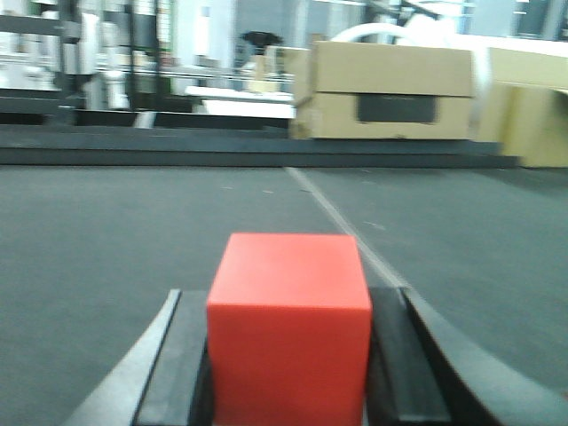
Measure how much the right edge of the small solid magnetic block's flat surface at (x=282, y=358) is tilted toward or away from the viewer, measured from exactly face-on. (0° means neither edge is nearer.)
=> Away by 3°.
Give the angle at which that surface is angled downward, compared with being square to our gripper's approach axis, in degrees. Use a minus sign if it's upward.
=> 2
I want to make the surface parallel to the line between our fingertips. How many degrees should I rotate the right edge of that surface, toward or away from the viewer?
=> Turn it toward the viewer by 2°.
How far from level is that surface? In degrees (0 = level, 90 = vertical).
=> 87°.
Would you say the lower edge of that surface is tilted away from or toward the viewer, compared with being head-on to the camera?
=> Away.
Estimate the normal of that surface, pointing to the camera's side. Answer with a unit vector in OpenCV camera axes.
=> [0.04, 0.42, -0.91]
